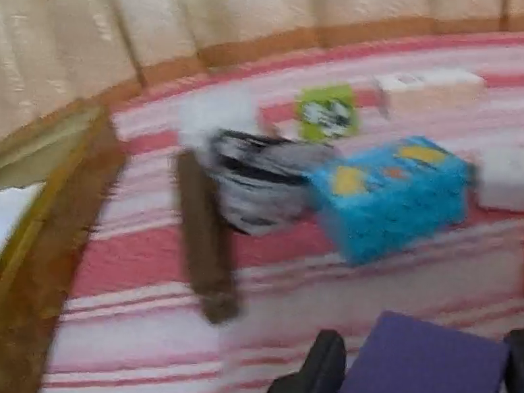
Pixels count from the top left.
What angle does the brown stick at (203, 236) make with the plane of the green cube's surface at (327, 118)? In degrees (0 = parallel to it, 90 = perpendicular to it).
66 degrees
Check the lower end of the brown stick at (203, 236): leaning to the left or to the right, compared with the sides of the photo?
right
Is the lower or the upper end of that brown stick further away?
upper
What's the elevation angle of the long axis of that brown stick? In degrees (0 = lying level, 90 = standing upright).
15 degrees
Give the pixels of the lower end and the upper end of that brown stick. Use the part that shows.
(222, 322) and (191, 149)
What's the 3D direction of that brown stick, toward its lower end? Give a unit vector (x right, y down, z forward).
[0.22, 0.68, -0.70]
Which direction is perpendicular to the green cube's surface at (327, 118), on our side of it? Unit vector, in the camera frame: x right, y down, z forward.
[-0.11, 0.48, -0.87]
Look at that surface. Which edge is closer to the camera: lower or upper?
upper
